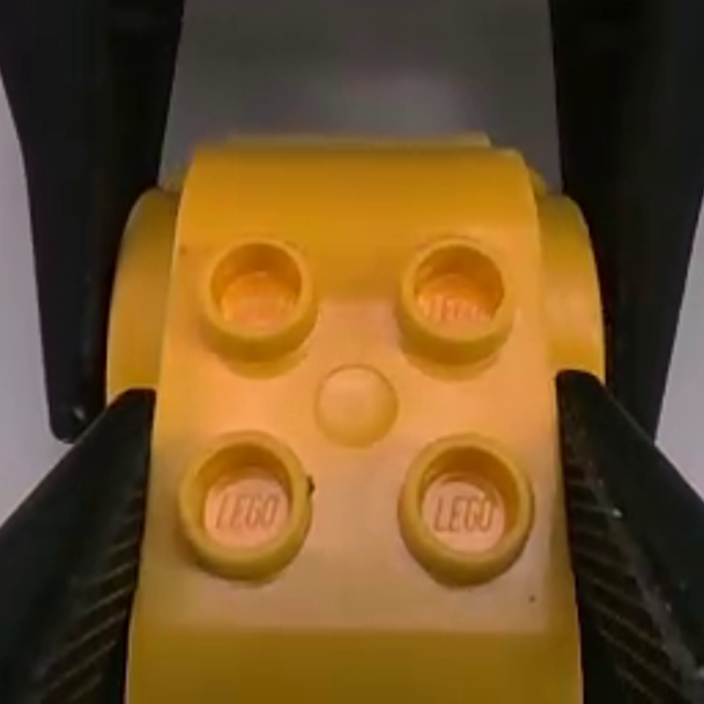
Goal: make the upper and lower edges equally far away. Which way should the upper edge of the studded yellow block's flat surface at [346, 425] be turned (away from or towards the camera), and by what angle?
turn it 18 degrees towards the camera
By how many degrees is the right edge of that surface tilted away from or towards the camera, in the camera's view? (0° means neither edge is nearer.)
0 degrees
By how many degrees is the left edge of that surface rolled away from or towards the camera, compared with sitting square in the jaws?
0 degrees
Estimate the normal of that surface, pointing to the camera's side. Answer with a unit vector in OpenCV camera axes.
[0.00, -0.37, -0.93]
